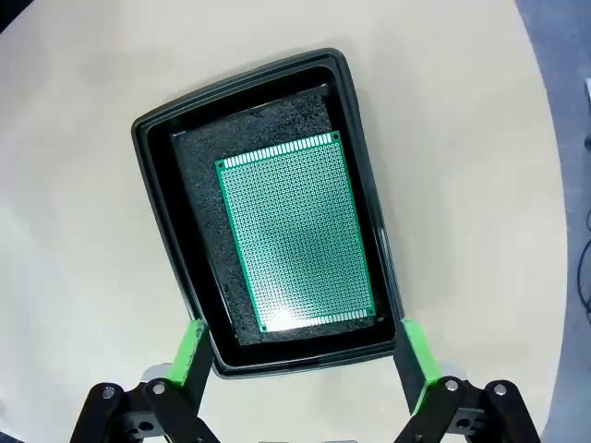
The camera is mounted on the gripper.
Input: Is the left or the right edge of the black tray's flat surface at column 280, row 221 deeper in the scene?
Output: Left.
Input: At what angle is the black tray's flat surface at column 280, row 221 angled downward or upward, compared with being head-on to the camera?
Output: 12 degrees down.
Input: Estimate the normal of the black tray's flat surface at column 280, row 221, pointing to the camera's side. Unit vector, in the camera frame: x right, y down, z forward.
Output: x=-0.17, y=0.20, z=-0.96
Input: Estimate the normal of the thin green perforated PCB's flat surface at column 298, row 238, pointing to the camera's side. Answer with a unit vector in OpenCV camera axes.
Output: x=-0.16, y=0.20, z=-0.97
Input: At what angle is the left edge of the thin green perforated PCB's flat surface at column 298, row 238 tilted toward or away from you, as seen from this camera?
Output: 9 degrees away.
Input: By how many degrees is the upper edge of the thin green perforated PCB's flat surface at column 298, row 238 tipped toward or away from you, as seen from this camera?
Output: 15 degrees toward.
